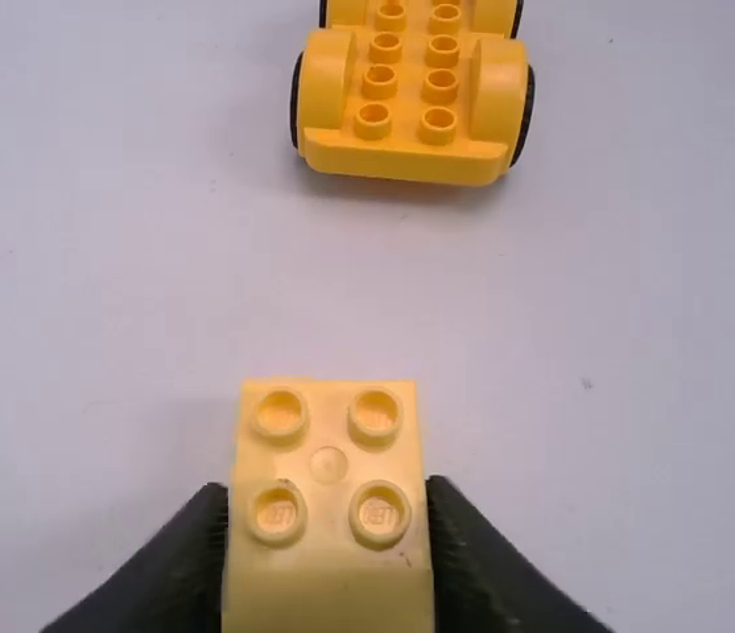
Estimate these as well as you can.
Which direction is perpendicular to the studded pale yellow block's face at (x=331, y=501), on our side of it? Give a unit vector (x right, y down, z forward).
[0.05, -0.48, -0.87]
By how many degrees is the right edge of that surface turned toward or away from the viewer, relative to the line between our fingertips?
1 degree toward
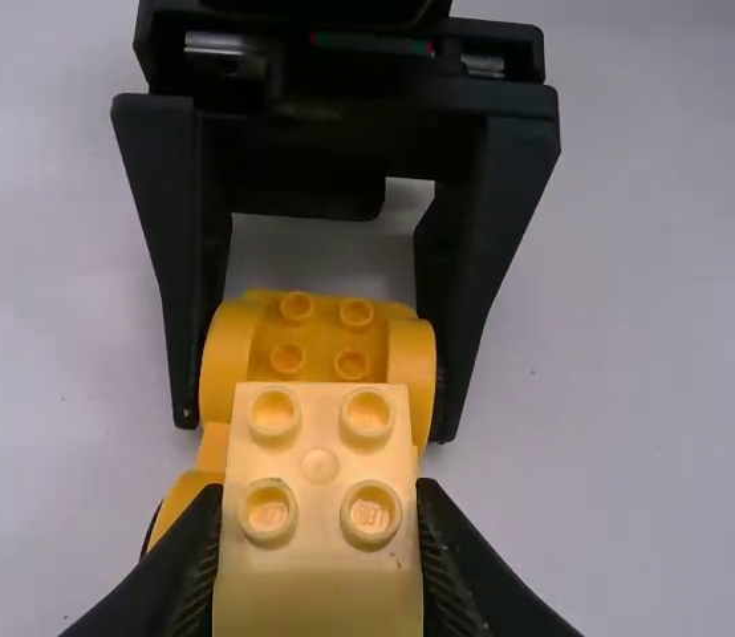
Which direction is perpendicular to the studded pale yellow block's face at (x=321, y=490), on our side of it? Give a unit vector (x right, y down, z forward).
[0.07, -0.62, -0.78]
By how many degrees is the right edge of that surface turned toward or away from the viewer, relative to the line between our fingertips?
0 degrees
